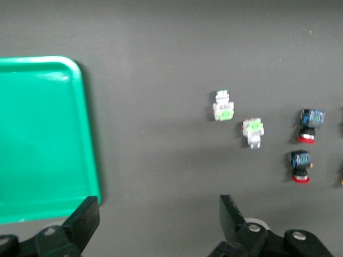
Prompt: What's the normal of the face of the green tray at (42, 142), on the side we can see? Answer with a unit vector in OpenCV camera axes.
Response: x=0.10, y=0.22, z=-0.97

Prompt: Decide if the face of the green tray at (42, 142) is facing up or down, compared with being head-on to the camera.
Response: down

